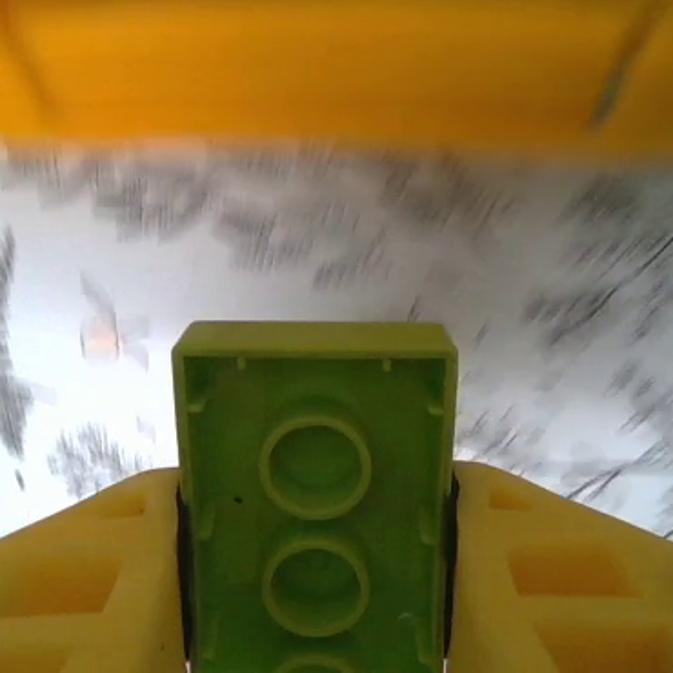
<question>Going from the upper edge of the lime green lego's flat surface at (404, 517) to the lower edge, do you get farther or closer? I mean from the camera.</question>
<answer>Farther.</answer>
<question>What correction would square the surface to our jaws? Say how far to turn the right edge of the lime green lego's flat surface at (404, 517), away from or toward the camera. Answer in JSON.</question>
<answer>{"turn": "away", "degrees": 1}</answer>
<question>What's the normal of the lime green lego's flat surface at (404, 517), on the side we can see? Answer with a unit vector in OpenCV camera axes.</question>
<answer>[0.03, 0.22, -0.98]</answer>
